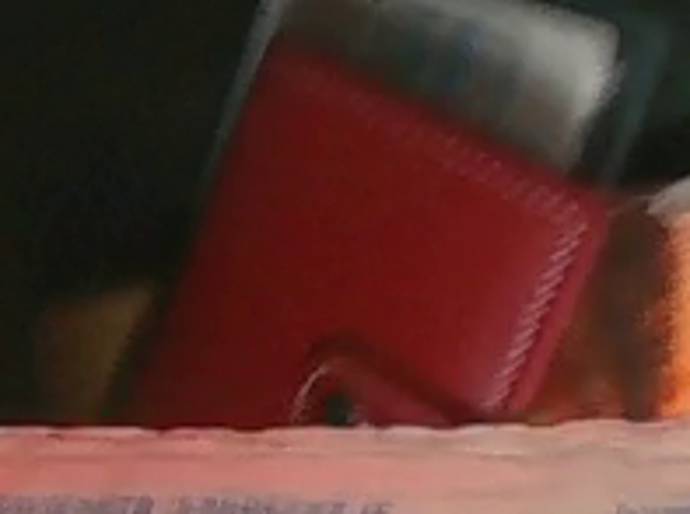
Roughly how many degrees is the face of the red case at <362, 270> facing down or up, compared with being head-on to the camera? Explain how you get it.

Normal (right, down, forward): [-0.61, -0.01, -0.79]
Result: 0°

